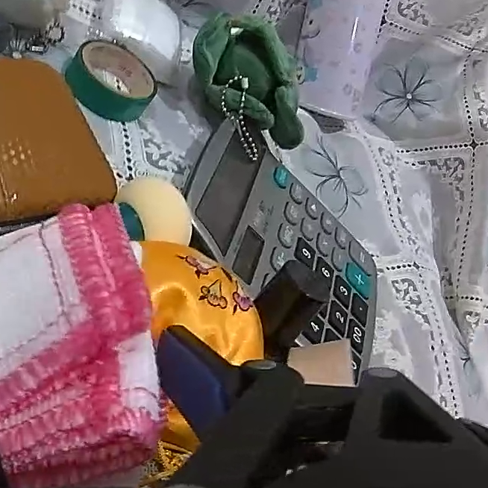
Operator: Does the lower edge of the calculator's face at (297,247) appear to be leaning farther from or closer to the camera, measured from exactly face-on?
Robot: closer to the camera
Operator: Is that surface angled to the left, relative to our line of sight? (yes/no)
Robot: no
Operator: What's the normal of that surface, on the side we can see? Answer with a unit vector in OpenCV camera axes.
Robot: [0.67, -0.47, -0.57]
